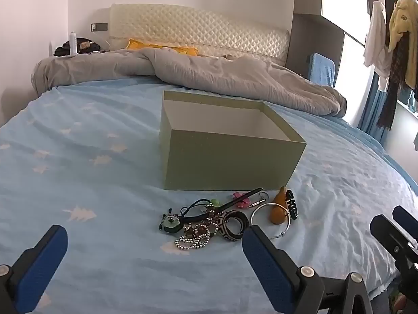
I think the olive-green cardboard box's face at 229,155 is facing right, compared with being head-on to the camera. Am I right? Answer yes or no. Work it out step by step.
Normal (right, down, forward): (0.24, 0.56, -0.80)
Result: Yes.
